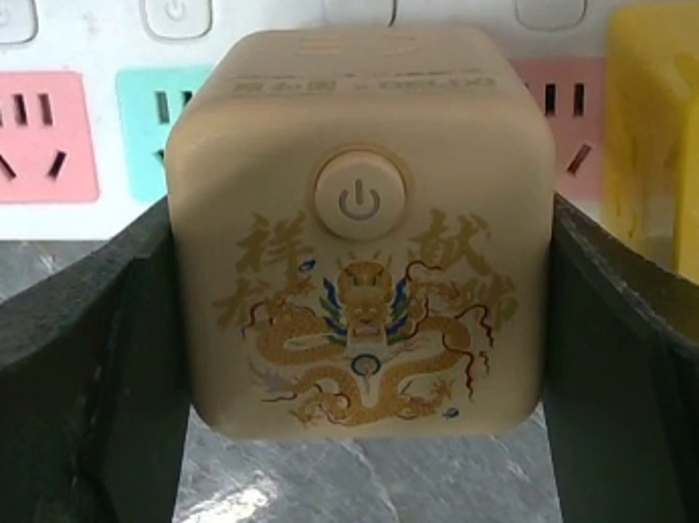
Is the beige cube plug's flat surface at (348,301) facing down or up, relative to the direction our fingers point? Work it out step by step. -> Normal (right, down, forward): [-0.03, 0.45, -0.89]
Fingers: [0.01, -0.88, 0.48]
Result: up
